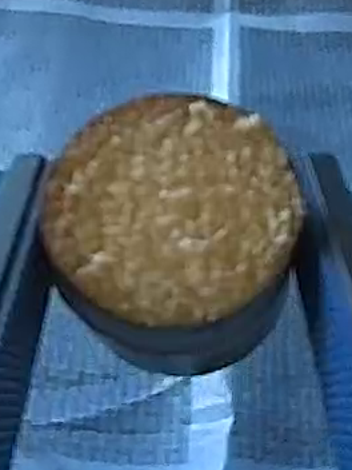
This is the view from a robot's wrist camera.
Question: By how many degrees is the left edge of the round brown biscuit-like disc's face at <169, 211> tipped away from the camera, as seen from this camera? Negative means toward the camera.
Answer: 4

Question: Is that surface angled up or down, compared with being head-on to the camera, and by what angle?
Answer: up by 23°

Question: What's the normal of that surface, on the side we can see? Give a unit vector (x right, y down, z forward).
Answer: x=-0.06, y=-0.36, z=-0.93

